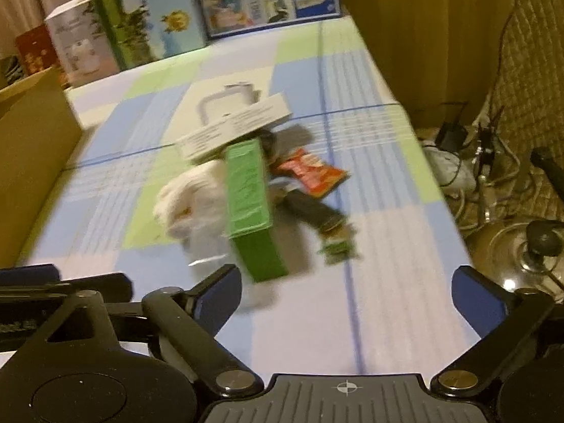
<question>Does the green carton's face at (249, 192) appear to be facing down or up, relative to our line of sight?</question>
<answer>up</answer>
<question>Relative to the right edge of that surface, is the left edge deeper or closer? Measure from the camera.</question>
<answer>deeper</answer>
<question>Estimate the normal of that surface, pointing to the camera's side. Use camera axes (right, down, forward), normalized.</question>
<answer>(-0.21, -0.70, -0.68)</answer>
